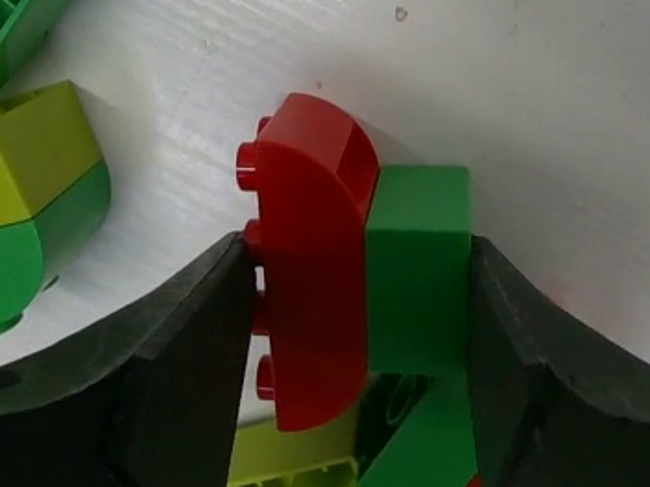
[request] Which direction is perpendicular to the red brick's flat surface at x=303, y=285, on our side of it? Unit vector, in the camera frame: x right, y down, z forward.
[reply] (-0.17, 0.47, -0.87)
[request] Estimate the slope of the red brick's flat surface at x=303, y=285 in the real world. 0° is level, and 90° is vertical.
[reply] 2°
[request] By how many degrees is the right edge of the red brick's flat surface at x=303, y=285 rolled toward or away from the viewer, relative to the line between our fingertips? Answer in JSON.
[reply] {"direction": "toward", "degrees": 5}
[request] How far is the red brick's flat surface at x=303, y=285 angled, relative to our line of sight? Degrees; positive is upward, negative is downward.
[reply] -32
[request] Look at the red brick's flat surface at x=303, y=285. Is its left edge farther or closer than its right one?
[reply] farther
